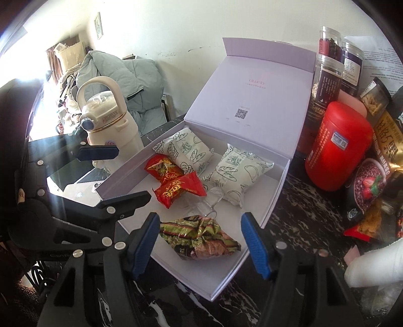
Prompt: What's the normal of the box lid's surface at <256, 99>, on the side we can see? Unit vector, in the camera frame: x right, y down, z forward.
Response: [-0.38, -0.29, -0.88]

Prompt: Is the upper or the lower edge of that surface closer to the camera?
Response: lower

